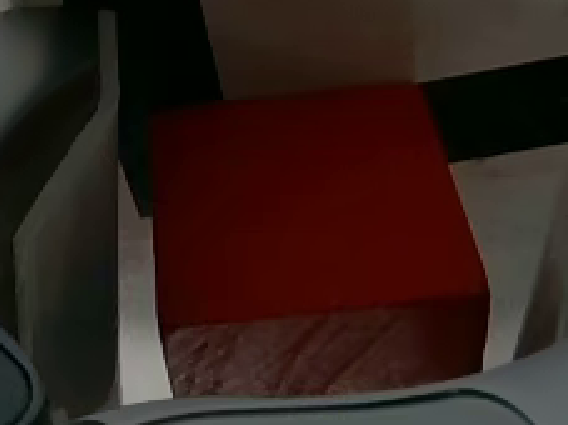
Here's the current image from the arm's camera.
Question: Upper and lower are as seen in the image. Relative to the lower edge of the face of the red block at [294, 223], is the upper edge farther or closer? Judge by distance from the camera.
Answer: Farther.

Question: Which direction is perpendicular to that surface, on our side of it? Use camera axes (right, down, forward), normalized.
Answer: x=-0.02, y=-0.70, z=-0.72

